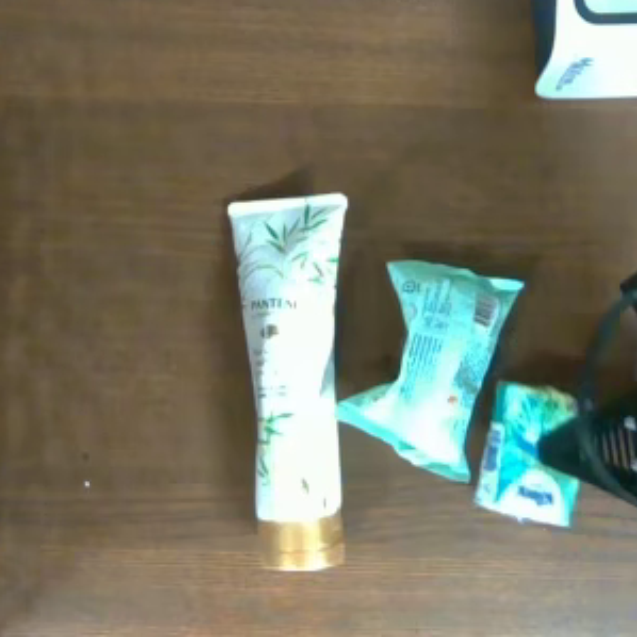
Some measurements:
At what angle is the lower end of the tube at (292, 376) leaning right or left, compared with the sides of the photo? 4° right
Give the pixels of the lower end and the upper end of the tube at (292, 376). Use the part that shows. (306, 570) and (278, 198)
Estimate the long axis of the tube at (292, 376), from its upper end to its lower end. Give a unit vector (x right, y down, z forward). [0.08, 0.99, -0.11]
